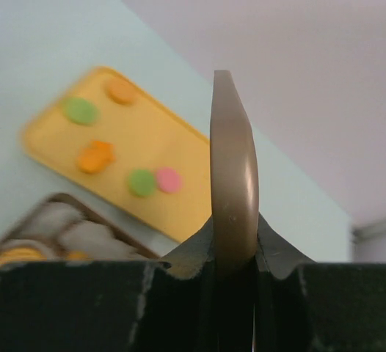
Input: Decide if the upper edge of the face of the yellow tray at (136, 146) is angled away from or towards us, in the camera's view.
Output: away
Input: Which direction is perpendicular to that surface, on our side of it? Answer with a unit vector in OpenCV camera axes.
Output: x=0.50, y=-0.43, z=-0.75
